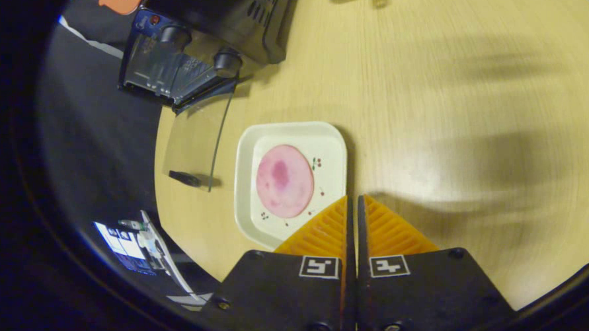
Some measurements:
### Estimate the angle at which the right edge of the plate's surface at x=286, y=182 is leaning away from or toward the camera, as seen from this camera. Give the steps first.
Normal (right, down, forward): (-0.67, -0.01, -0.75)
Result: 44° toward.

